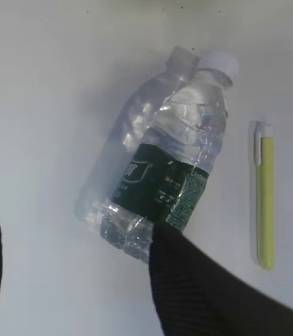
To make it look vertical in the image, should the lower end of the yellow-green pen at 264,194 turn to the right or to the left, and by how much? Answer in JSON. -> {"turn": "left", "degrees": 1}
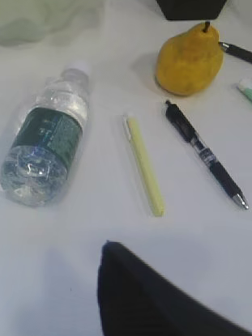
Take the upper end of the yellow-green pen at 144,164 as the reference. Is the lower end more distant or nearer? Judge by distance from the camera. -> Nearer
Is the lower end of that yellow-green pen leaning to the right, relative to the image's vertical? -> Yep
